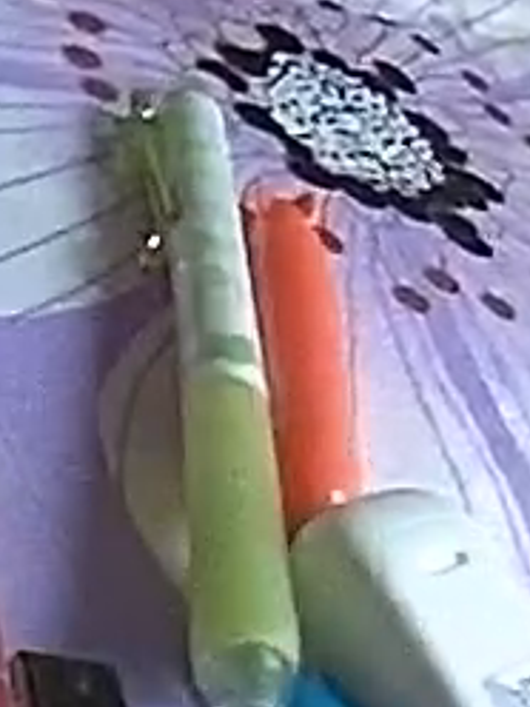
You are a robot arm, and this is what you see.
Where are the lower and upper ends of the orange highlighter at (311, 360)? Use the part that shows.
(331, 537) and (284, 183)
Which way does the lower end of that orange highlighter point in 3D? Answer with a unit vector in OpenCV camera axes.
x=0.05, y=0.60, z=-0.80
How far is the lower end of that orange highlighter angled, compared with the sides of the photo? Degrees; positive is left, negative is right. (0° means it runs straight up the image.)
-8
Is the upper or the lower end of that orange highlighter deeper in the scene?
upper
